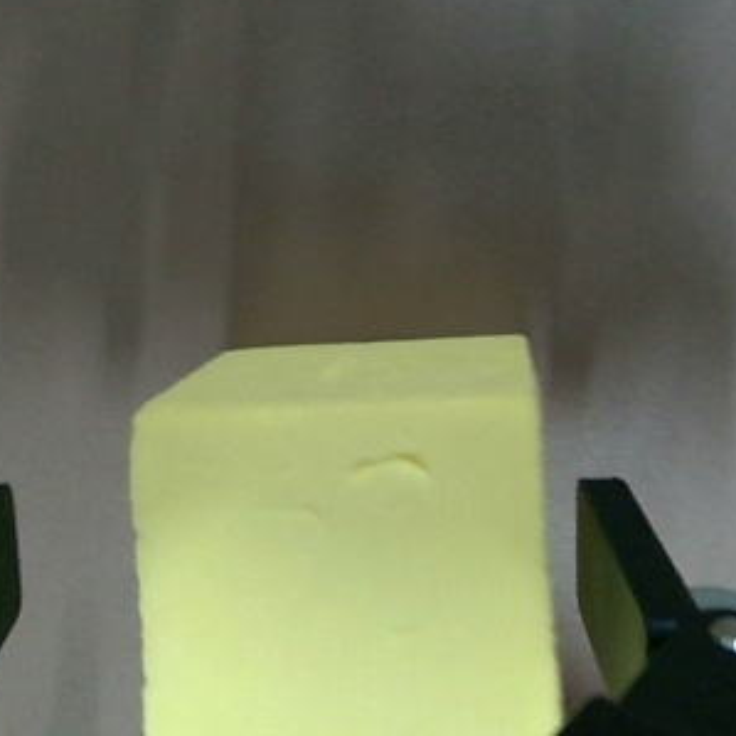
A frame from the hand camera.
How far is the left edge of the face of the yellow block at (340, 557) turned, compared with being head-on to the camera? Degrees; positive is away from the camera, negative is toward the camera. 8
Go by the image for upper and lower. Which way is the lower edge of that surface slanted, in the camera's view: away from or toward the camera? away from the camera
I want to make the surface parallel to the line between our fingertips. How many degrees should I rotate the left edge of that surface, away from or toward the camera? turn it 7 deg toward the camera
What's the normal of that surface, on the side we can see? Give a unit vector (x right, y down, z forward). (-0.10, 0.17, -0.98)
